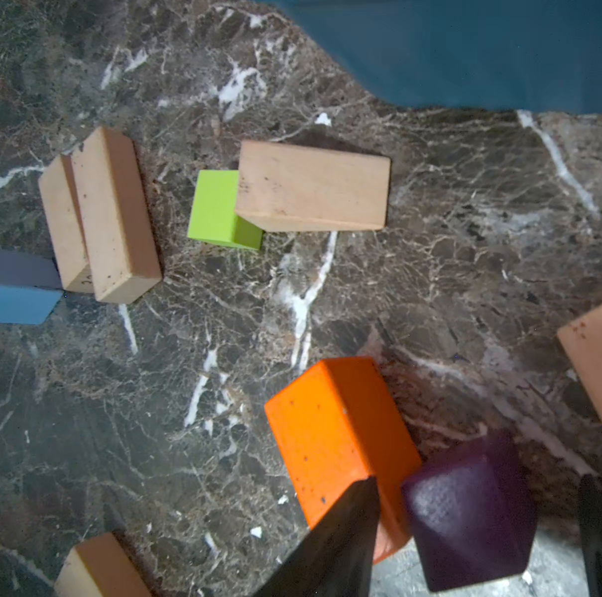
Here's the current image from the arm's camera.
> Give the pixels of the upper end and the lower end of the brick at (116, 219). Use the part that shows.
(100, 127) and (131, 302)
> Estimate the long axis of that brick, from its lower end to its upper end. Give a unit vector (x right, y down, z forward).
(-0.23, -0.91, 0.35)
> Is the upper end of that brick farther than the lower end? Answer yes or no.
Yes.
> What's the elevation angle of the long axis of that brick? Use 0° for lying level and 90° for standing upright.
0 degrees.
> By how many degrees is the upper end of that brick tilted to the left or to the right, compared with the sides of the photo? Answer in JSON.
{"direction": "left", "degrees": 10}
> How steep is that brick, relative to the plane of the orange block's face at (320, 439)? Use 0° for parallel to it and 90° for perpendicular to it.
1 degree.
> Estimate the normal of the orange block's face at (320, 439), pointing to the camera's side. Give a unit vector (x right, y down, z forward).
(-0.70, -0.11, -0.71)
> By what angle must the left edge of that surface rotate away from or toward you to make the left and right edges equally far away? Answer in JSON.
{"turn": "toward", "degrees": 41}
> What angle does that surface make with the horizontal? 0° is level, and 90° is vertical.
1 degree.
